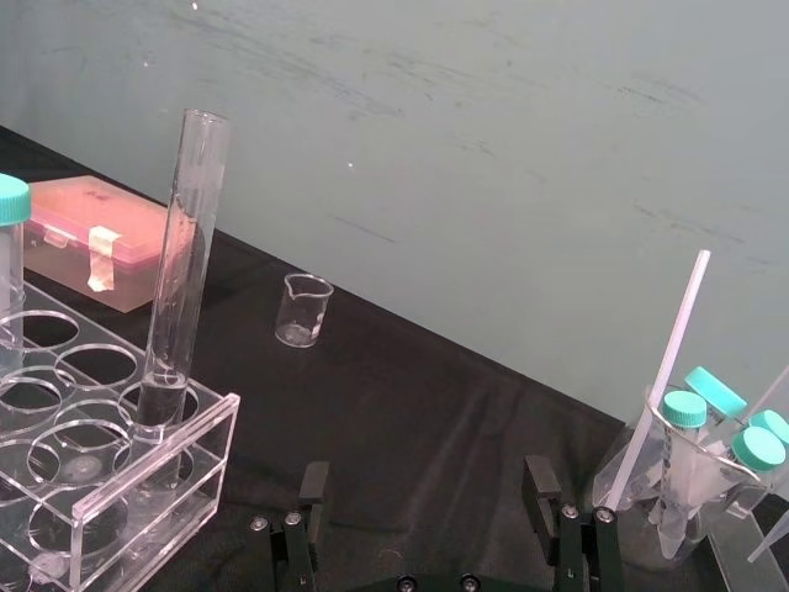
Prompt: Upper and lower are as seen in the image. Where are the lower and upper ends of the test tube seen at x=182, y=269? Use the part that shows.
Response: x=157, y=426 and x=209, y=113

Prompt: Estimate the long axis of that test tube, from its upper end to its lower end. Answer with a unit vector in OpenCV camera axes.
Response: (-0.27, 0.93, 0.24)

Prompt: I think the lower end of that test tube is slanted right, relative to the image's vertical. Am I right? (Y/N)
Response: N

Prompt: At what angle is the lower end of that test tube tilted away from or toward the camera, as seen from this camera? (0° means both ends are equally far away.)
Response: 18° away

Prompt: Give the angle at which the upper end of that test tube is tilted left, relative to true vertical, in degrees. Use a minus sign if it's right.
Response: -2

